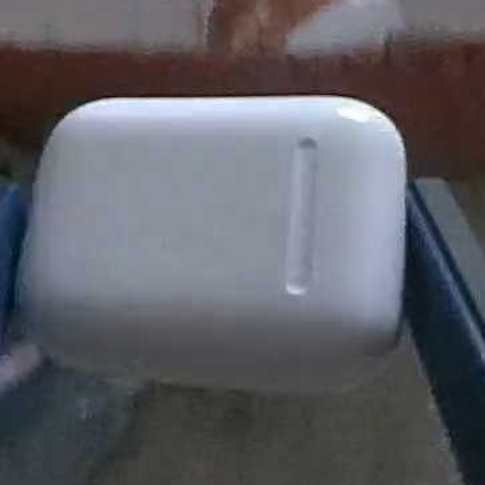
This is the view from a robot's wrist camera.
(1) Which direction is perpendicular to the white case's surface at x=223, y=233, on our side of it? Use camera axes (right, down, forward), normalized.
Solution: (-0.13, -0.28, -0.95)
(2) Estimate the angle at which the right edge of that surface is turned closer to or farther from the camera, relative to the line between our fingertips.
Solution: 10° closer
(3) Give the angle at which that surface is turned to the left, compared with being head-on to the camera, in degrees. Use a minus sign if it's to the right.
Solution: 9
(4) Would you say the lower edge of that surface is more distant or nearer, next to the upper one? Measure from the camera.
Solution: nearer
